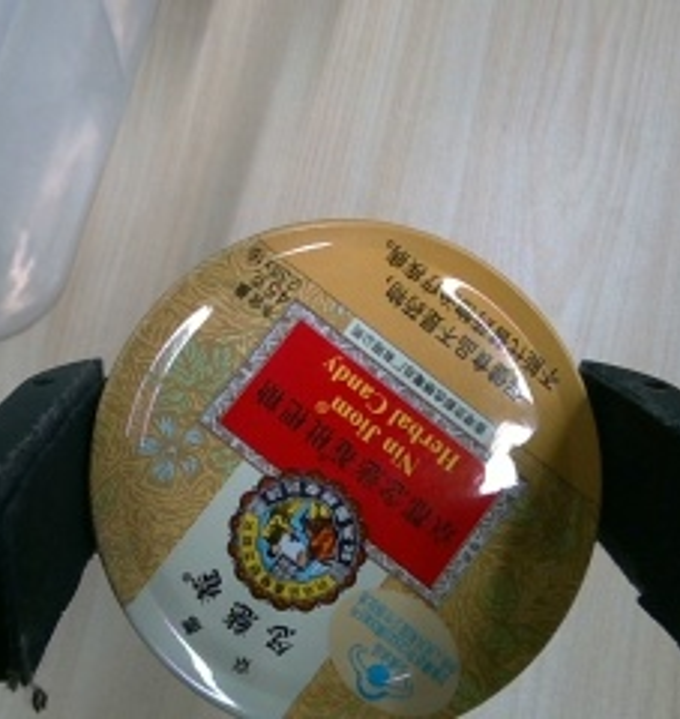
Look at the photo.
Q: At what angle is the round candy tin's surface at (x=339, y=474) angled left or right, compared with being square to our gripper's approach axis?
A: right by 2°
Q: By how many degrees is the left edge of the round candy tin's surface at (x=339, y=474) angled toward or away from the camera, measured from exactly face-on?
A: toward by 7°
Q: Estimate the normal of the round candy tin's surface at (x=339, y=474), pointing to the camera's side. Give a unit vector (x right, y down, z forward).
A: (0.13, -0.07, -0.99)
